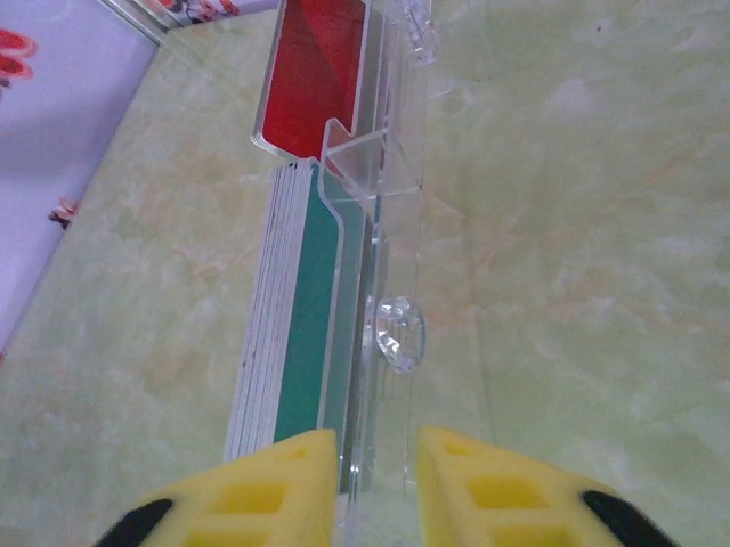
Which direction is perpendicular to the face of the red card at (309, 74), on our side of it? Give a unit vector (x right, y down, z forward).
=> (0.52, -0.20, -0.83)
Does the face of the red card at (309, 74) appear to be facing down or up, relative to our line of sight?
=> Up.
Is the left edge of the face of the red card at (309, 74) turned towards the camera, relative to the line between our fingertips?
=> Yes.
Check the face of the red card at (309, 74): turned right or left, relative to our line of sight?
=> Right.
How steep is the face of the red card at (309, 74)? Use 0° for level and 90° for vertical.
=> 65 deg.
